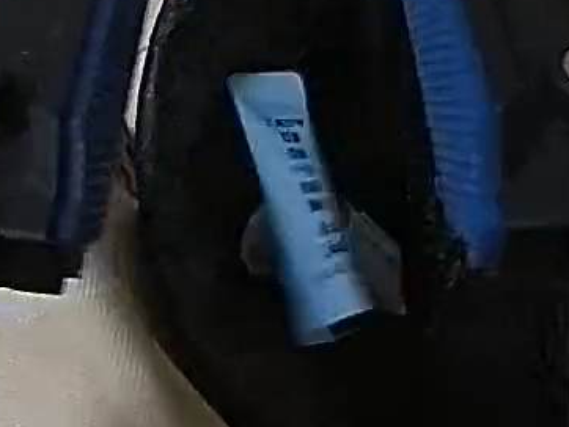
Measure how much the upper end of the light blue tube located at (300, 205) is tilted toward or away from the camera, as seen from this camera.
7° away

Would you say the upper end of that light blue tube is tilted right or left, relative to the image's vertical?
Left

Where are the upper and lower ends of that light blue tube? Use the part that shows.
(262, 68) and (340, 340)

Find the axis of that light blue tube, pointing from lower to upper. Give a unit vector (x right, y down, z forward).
x=-0.25, y=-0.96, z=0.11

